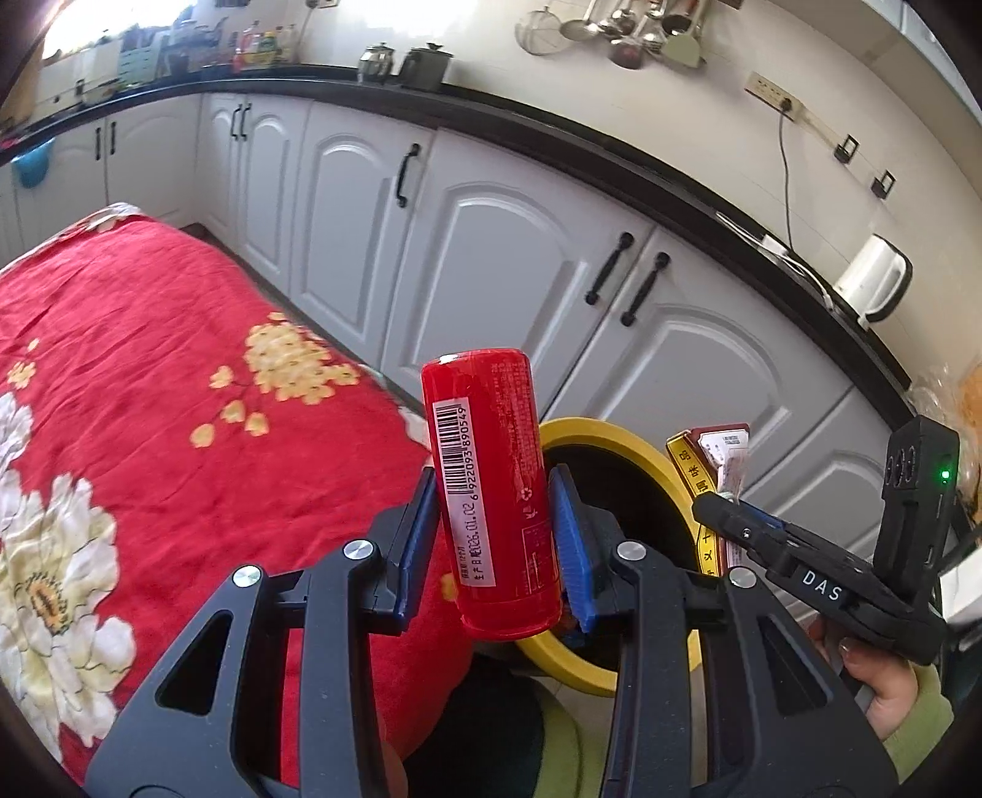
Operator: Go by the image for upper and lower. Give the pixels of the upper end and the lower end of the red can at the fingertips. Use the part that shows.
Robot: (471, 351) and (515, 639)
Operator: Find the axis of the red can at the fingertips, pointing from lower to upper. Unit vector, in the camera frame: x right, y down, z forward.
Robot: x=-0.15, y=-0.99, z=0.05
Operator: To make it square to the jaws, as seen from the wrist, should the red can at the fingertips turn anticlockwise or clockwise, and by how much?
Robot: Turn it clockwise by 9°
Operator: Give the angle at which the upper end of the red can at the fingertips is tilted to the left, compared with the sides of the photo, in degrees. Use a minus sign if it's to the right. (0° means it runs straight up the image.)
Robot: 9
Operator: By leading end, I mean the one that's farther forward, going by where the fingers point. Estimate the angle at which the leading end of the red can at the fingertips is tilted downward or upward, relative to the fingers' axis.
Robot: Up by 70°
